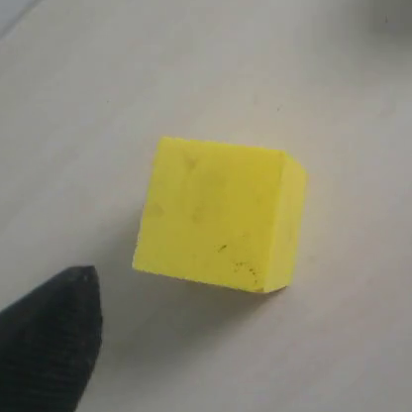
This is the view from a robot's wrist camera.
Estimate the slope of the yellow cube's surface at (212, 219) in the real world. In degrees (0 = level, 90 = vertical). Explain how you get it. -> Normal (right, down, forward): x=-0.35, y=-0.14, z=-0.93
Up: x=-0.34, y=-0.12, z=-0.93
Result: 1 degree
